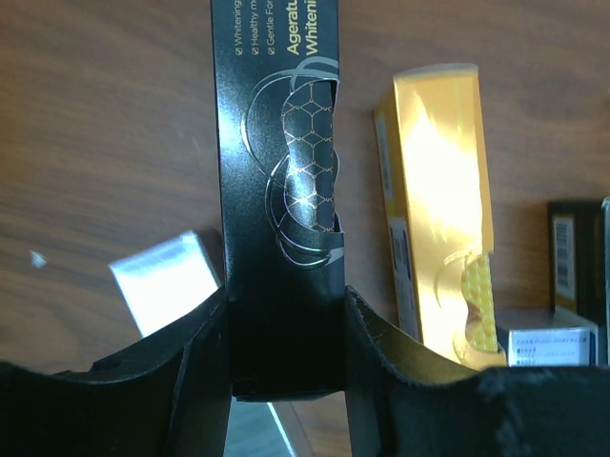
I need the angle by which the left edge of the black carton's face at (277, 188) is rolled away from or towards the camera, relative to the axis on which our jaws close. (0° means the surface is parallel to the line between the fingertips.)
2 deg towards
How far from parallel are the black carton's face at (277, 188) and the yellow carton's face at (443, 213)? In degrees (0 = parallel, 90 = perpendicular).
2 deg
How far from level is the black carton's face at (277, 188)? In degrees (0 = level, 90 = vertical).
1 deg
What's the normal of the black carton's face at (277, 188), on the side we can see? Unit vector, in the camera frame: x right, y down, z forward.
x=0.03, y=0.07, z=-1.00
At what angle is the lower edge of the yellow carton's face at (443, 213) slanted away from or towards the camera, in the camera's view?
2 deg away
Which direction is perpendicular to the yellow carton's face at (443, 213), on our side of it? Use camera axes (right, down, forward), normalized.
x=0.00, y=0.07, z=-1.00
